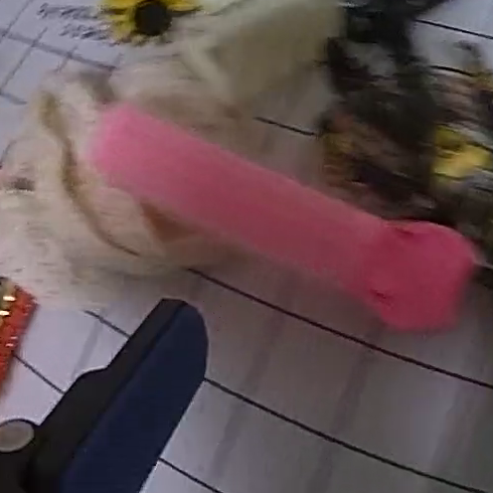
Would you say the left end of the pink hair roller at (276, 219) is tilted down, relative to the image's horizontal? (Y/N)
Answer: N
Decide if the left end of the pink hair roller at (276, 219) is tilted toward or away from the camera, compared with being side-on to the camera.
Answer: away
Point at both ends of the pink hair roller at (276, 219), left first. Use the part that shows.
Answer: (96, 126) and (462, 301)
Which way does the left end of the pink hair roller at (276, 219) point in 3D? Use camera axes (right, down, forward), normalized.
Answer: [-0.87, -0.42, 0.27]
